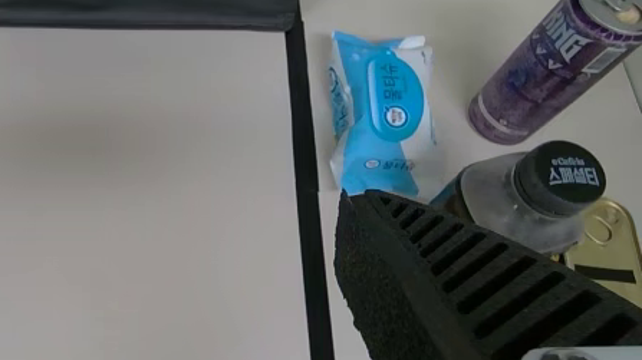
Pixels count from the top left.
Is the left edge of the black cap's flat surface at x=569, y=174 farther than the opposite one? no
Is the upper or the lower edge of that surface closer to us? the lower edge
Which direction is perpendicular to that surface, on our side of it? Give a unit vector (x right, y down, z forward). x=0.20, y=-0.38, z=-0.90
